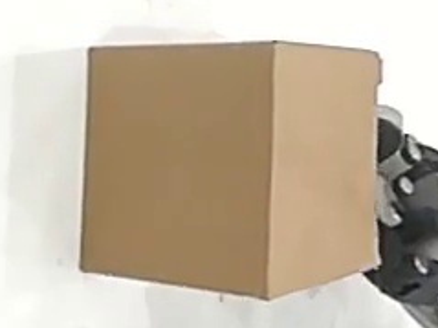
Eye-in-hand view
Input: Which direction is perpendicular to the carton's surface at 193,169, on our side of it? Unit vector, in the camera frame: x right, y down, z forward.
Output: x=-0.56, y=0.05, z=-0.83
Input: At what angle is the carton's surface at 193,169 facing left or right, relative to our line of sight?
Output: left by 36 deg
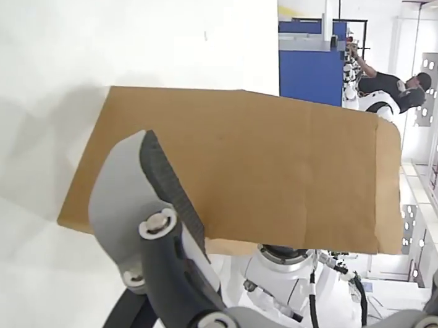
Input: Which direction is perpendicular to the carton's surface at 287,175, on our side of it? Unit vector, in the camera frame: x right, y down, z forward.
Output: x=-0.28, y=-0.29, z=-0.91
